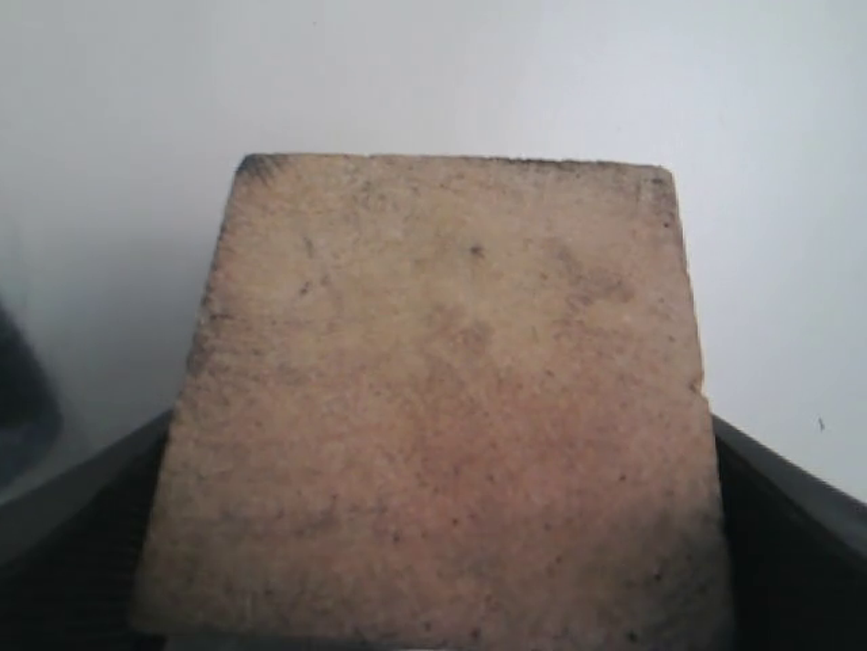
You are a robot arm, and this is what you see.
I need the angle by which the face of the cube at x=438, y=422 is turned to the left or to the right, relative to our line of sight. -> 1 degree right
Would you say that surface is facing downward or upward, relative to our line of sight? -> Up
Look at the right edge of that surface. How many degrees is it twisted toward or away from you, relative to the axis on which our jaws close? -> 1 degree toward
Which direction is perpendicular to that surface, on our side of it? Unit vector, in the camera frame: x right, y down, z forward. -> (0.01, -0.42, -0.91)
